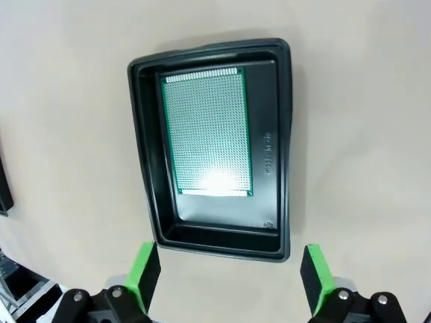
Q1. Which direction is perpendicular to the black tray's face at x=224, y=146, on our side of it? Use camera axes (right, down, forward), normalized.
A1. [-0.31, 0.30, -0.90]

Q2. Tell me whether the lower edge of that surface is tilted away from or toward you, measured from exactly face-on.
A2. away

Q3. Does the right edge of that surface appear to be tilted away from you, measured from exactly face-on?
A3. no

